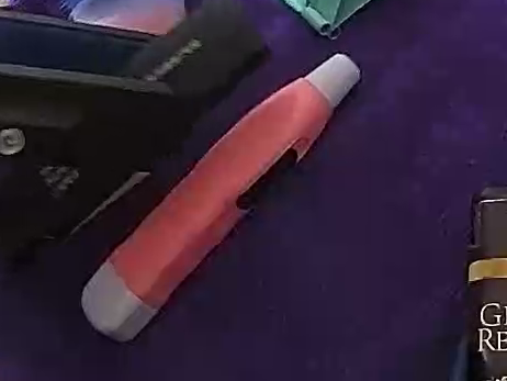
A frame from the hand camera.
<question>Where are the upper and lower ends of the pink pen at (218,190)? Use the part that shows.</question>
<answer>(350,57) and (96,330)</answer>
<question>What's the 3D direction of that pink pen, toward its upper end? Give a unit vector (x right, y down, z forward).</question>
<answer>(0.70, -0.72, 0.04)</answer>
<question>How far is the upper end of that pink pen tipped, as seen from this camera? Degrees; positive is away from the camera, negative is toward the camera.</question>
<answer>0</answer>
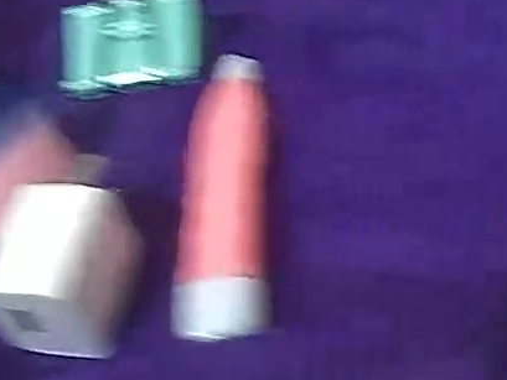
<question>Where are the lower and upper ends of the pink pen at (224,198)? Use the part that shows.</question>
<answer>(223,340) and (235,56)</answer>
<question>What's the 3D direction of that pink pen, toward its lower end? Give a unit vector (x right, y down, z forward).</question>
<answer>(0.00, 0.74, -0.68)</answer>
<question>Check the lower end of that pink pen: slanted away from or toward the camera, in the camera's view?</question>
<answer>toward</answer>
